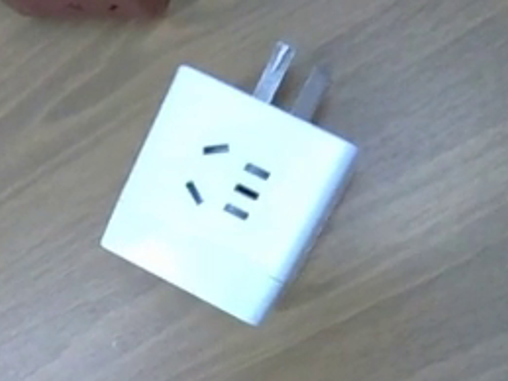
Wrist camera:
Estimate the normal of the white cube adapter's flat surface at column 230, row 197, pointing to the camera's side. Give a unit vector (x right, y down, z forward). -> x=-0.12, y=-0.09, z=-0.99
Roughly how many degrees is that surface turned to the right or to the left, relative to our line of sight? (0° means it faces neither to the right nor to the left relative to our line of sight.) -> 9 degrees to the left
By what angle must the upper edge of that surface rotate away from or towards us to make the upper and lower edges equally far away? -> turn it 5 degrees towards us
